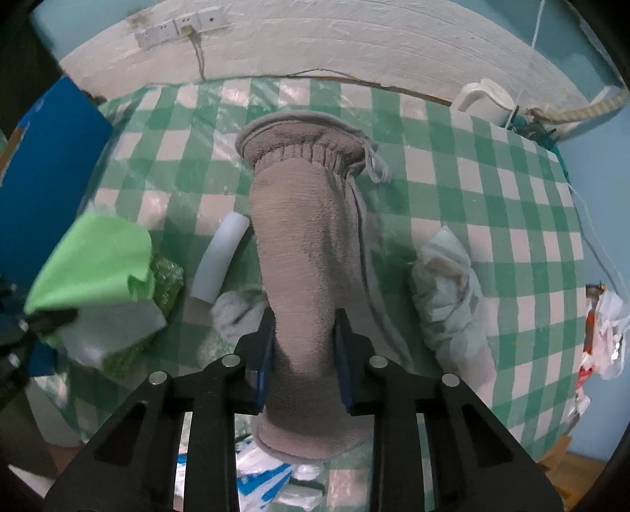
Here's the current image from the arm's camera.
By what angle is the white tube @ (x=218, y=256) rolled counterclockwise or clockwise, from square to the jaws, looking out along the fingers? CW by 25°
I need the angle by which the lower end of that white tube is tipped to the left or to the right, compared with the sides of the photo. left by 25°
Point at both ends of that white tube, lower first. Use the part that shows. (x=199, y=300) and (x=239, y=213)
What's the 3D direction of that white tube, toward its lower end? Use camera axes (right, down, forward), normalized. (-0.38, 0.90, -0.20)
